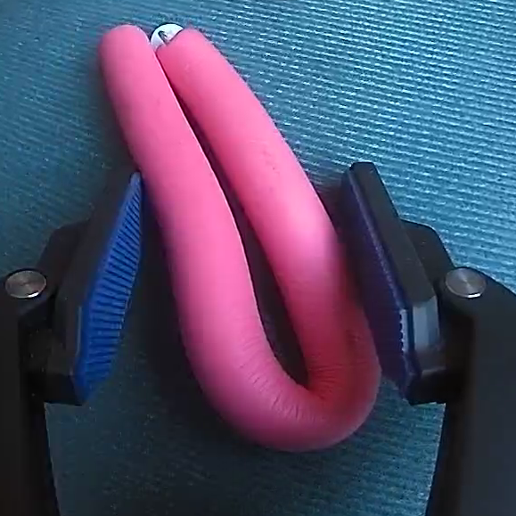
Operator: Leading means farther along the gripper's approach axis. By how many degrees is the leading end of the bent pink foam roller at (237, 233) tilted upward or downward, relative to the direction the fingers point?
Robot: 34 deg up
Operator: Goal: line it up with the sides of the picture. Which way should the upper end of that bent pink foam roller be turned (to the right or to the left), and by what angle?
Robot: turn it 23 deg right
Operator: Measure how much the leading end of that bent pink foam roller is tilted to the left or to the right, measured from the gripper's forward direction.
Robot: 25 deg left
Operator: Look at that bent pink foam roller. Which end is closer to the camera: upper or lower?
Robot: lower
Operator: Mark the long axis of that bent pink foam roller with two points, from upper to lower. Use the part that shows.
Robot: (149, 15) and (333, 444)
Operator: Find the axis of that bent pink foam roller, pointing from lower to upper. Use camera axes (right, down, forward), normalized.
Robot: [-0.38, -0.88, 0.29]
